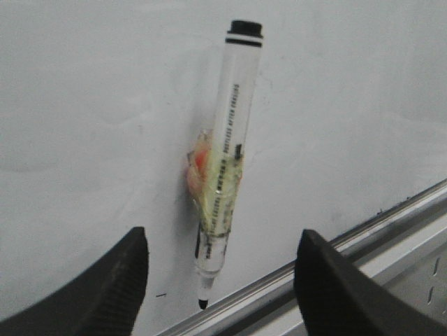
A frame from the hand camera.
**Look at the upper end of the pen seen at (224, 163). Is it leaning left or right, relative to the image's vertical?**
right

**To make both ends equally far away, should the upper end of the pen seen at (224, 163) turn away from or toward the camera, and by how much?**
turn it 18° away from the camera

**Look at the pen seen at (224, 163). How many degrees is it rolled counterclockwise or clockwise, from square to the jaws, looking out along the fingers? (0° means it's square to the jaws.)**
7° clockwise

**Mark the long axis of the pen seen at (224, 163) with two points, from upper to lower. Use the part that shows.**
(248, 21) and (200, 308)

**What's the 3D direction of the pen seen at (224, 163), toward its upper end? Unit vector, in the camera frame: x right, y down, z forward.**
[0.16, -0.95, -0.28]

